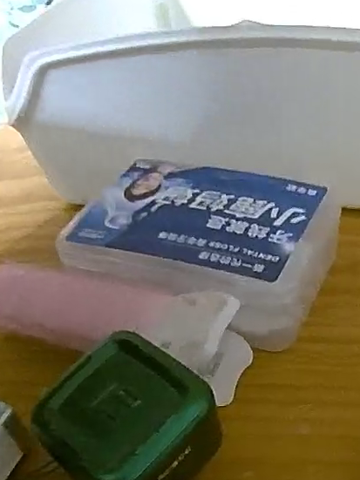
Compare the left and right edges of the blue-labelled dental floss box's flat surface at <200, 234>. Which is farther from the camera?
the left edge
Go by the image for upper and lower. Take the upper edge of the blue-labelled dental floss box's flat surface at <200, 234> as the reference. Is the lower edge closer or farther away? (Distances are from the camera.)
closer
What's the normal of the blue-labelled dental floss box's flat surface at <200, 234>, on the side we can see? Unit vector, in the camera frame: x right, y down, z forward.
x=-0.17, y=-0.74, z=-0.65
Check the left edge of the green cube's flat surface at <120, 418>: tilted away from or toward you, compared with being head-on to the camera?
away from me
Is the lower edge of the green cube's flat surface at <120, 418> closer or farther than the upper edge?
closer
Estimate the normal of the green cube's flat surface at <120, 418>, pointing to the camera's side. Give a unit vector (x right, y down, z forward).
x=-0.15, y=-0.75, z=-0.65
